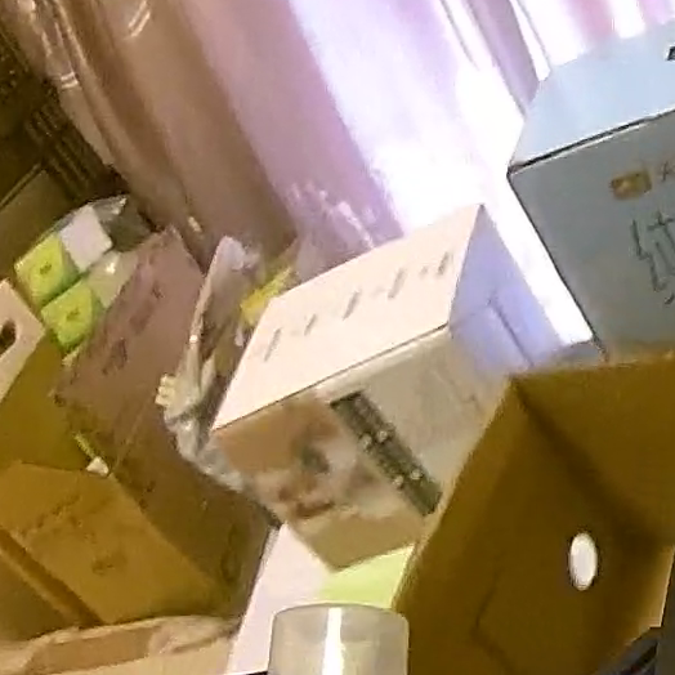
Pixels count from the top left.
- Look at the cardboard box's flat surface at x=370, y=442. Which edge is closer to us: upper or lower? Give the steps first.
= Normal (right, down, forward): (-0.24, 0.59, -0.77)
Result: upper
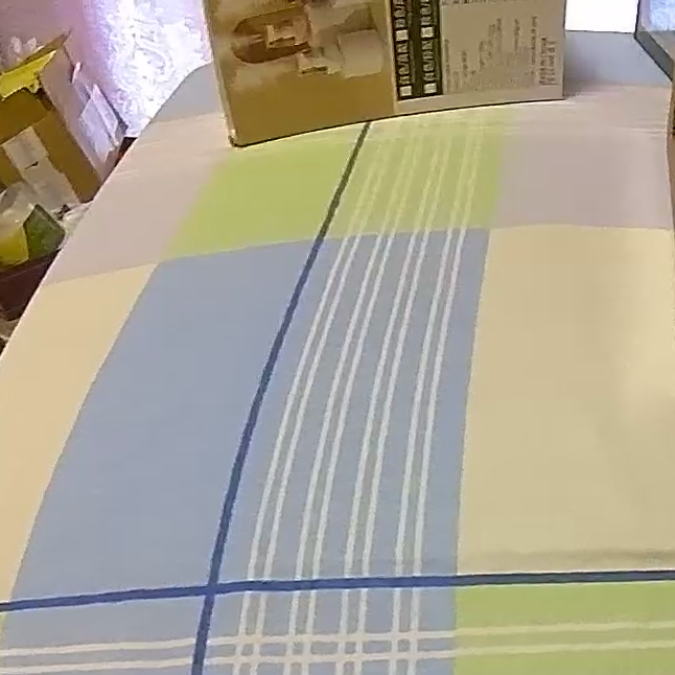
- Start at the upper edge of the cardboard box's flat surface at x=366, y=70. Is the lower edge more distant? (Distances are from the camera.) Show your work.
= Normal (right, down, forward): (0.10, 0.63, -0.77)
Result: yes
